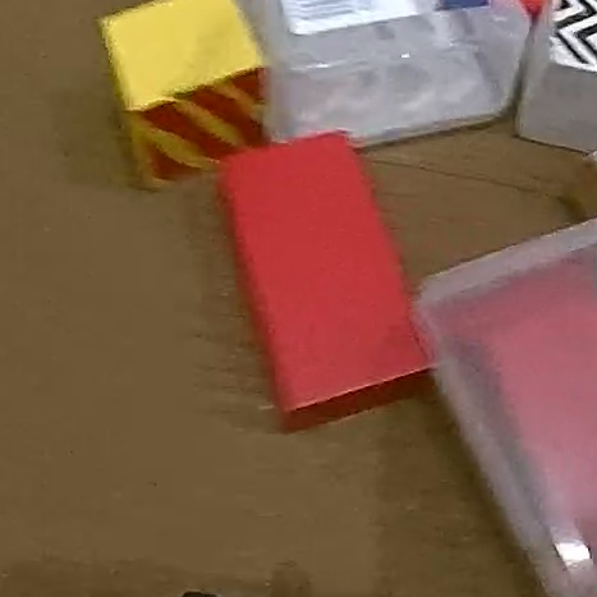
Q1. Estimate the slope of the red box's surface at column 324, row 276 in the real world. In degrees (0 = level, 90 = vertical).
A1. 0°

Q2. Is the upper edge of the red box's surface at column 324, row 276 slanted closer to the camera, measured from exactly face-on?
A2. no

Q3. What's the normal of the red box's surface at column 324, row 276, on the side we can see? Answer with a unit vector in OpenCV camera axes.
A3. (-0.02, -0.45, -0.89)

